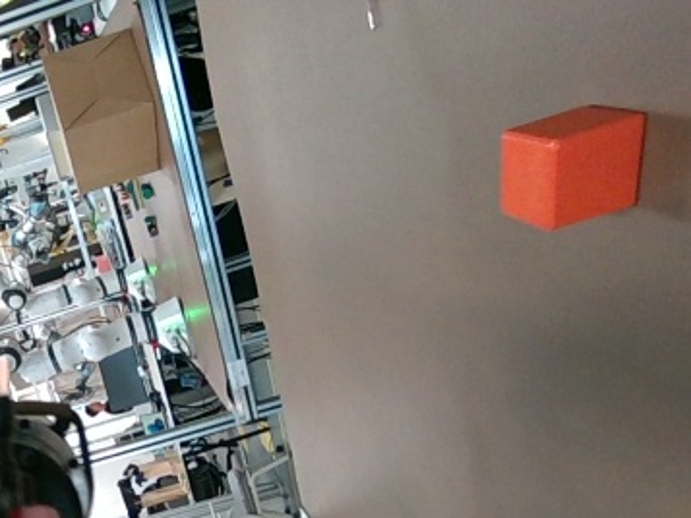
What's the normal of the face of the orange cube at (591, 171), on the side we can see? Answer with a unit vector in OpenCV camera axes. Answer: (0.32, 0.25, -0.91)
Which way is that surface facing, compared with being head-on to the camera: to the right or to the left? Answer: Right
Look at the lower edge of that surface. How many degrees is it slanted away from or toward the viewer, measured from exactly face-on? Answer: Away by 13 degrees
